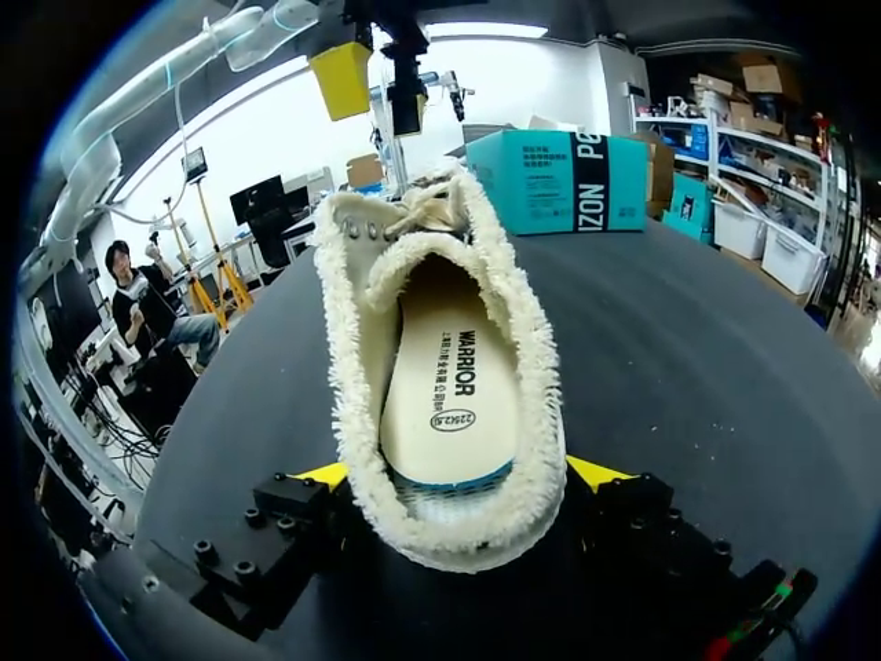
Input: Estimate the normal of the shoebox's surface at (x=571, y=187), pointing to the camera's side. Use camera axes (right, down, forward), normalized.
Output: x=0.06, y=0.55, z=-0.83
